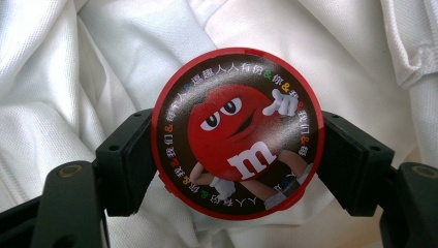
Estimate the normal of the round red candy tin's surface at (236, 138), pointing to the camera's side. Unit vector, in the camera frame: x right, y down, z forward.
x=-0.03, y=0.08, z=-1.00
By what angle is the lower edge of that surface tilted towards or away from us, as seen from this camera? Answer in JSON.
{"direction": "away", "degrees": 8}
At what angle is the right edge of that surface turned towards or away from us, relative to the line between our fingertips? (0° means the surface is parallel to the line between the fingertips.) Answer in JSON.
{"direction": "towards", "degrees": 1}
